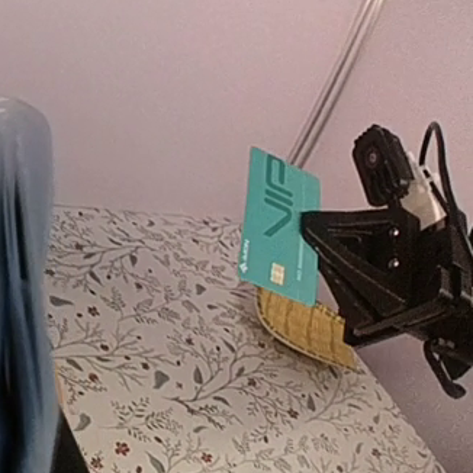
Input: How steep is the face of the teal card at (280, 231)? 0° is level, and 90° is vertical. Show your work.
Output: Normal (right, down, forward): x=0.52, y=-0.37, z=-0.77
Up: x=0.49, y=-0.77, z=-0.40
Result: 32 degrees
